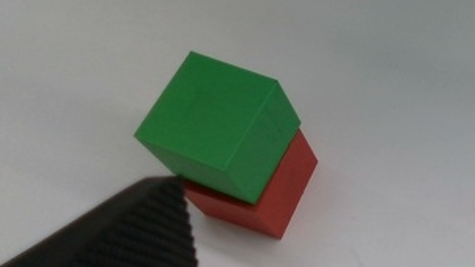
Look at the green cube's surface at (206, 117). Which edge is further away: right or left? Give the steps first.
Normal (right, down, forward): (-0.27, -0.37, -0.89)
Result: The left edge

